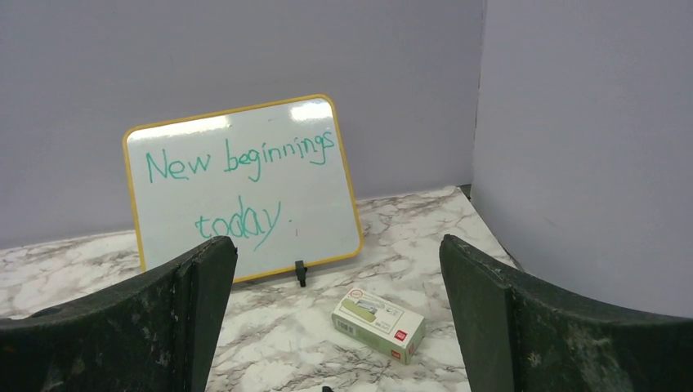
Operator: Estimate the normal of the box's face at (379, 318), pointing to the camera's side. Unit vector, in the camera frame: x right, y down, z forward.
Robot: x=-0.11, y=-0.83, z=-0.55
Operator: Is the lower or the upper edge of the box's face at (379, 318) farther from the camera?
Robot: The upper edge
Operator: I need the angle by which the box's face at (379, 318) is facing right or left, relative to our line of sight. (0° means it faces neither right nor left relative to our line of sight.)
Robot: Left by 4 degrees
